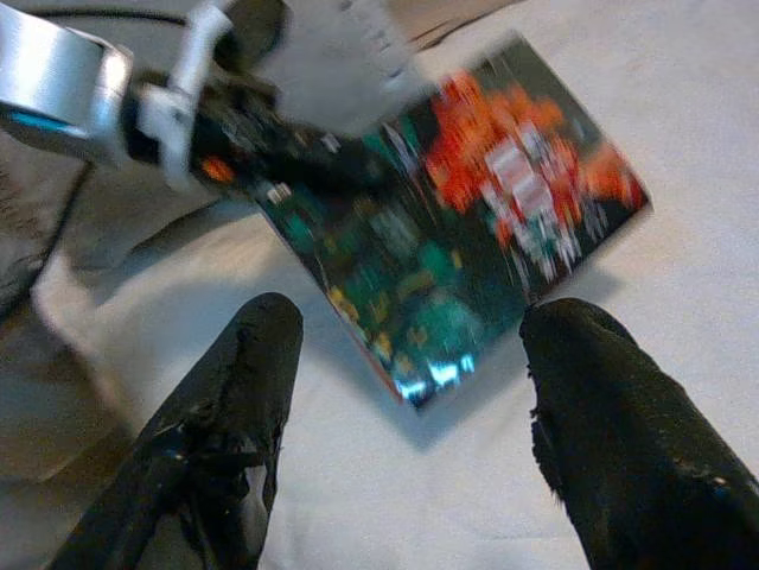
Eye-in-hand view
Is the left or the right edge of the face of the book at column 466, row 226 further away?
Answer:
Right.
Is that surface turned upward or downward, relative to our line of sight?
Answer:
Up.
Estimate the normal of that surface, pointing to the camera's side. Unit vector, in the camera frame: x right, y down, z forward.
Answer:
x=0.13, y=-0.16, z=-0.98
